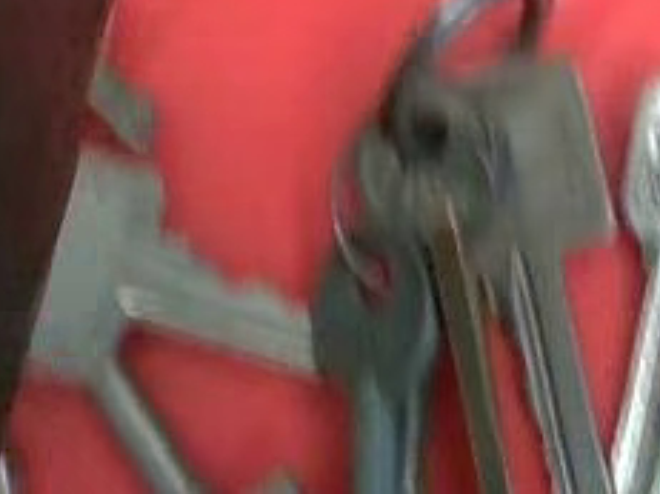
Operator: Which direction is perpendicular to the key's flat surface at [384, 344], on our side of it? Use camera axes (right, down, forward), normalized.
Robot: [-0.39, -0.17, -0.90]
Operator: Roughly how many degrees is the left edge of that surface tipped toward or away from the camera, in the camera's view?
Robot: 21 degrees away from the camera
